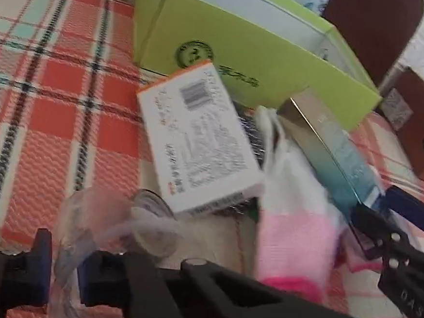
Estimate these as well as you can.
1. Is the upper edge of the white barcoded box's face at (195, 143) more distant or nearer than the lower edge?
more distant
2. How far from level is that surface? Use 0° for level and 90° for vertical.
45 degrees
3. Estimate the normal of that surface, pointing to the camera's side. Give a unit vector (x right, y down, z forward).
x=-0.19, y=-0.47, z=-0.86
